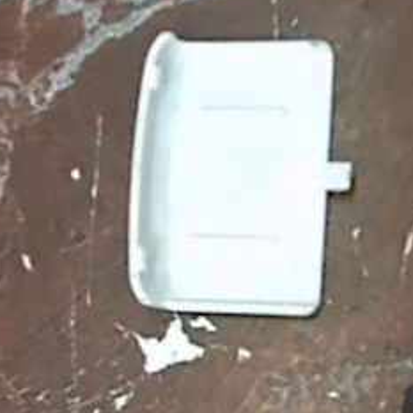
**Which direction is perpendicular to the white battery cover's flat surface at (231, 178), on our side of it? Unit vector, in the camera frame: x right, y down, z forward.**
(-0.15, -0.24, -0.96)

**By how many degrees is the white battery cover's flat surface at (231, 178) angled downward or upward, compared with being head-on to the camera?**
15 deg up

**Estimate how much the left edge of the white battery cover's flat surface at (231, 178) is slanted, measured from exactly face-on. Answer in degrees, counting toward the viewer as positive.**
-8

